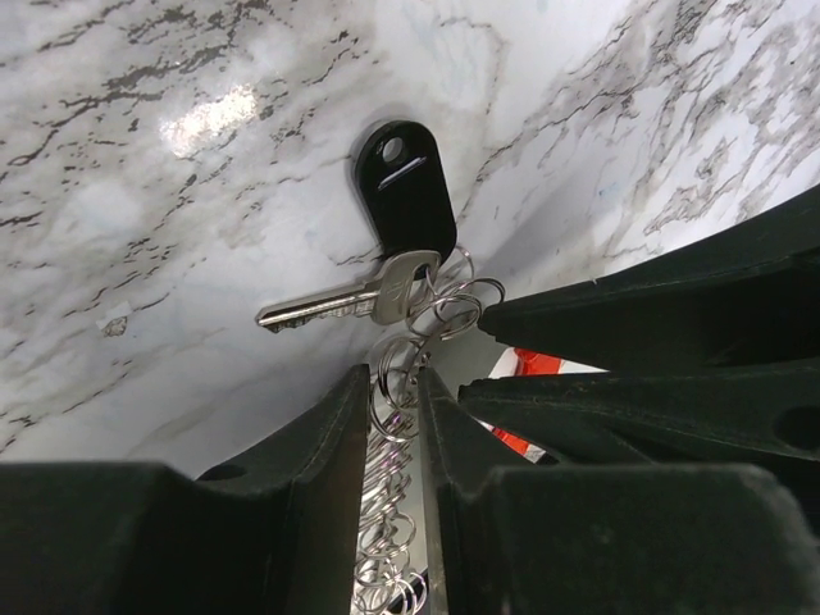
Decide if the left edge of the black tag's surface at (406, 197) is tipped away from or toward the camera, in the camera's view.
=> toward
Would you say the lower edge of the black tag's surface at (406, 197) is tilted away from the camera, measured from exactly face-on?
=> yes
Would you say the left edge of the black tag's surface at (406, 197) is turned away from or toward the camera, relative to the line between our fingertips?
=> toward
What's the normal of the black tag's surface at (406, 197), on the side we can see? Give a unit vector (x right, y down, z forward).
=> [0.59, 0.51, -0.62]
